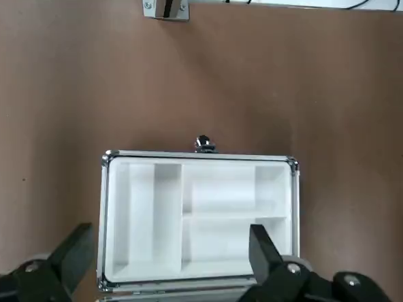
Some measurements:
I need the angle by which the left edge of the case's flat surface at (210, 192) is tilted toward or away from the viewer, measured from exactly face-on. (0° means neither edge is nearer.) 14 deg toward
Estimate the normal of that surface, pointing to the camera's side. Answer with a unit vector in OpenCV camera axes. (0.21, -0.05, -0.98)
